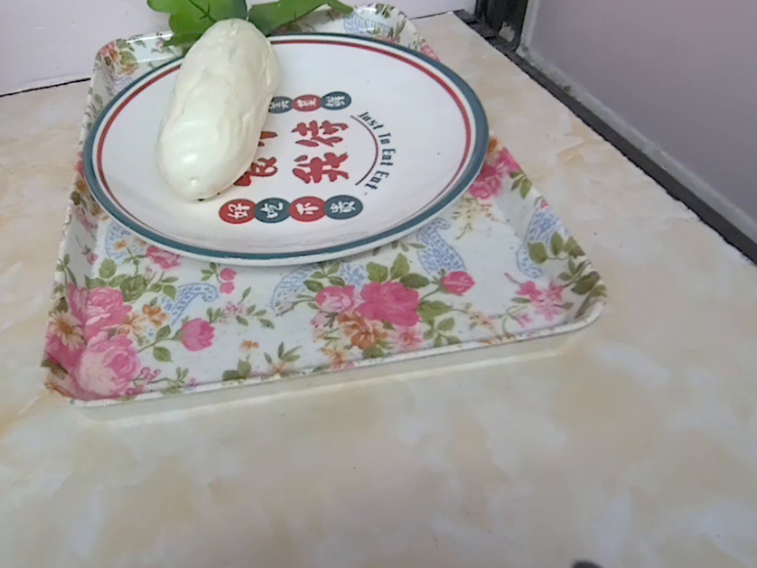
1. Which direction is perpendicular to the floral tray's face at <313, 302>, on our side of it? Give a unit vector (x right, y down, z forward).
(0.06, -0.71, -0.70)
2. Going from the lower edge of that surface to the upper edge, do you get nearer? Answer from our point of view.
No
